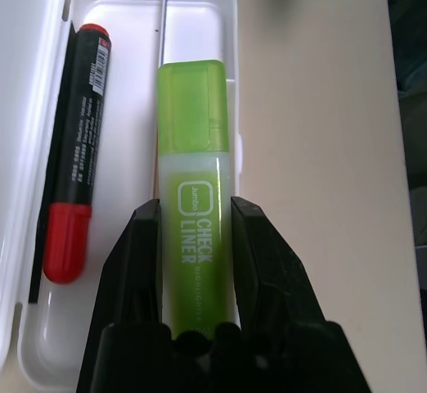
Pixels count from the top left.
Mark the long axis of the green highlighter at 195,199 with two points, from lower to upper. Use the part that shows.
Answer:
200,338 and 189,61
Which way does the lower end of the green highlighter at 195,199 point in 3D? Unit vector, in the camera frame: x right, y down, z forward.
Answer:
[0.05, 0.99, -0.11]
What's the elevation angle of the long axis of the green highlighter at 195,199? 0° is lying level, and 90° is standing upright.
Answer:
9°
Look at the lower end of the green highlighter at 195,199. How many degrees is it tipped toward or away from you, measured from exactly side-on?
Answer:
7° toward
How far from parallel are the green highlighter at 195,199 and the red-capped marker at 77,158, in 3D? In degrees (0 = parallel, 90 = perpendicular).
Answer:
9°
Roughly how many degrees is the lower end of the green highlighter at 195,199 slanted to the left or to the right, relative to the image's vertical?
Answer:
2° right
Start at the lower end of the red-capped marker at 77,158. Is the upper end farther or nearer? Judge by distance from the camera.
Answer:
farther
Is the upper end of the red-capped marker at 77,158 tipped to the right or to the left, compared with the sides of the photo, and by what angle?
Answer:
8° right
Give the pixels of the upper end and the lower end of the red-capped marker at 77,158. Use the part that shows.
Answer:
95,24 and 61,283
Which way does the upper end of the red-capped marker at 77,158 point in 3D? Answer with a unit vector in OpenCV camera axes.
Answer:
[0.02, -0.97, 0.24]
